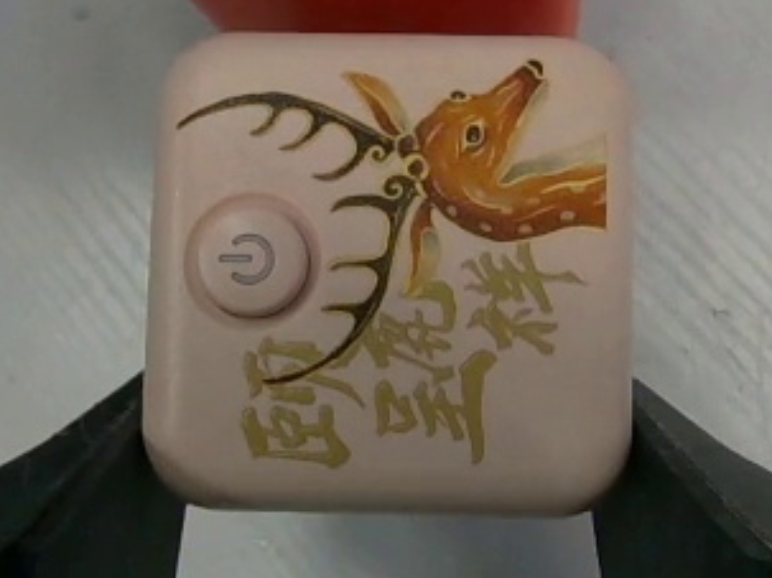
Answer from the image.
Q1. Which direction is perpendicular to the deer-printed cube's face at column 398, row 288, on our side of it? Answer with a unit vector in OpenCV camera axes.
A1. (-0.03, -0.10, -0.99)

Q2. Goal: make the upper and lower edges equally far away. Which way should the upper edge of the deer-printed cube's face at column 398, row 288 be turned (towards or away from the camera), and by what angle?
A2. Turn it towards the camera by 6°.

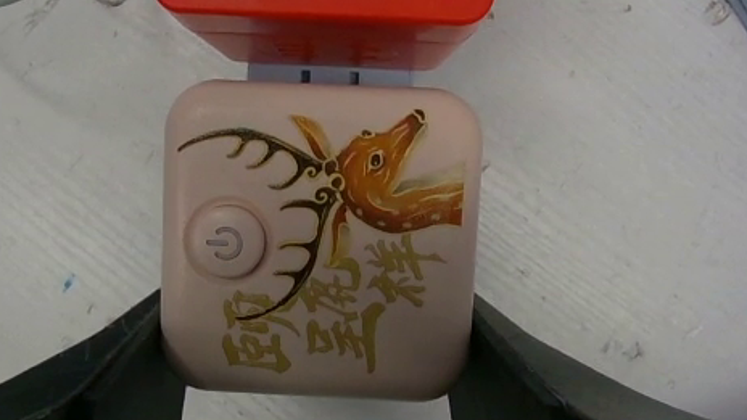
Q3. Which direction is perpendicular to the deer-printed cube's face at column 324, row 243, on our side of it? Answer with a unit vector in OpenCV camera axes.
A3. (0.03, 0.08, -1.00)

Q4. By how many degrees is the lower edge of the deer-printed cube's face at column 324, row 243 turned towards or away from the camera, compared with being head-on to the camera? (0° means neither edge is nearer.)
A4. Away by 7°.

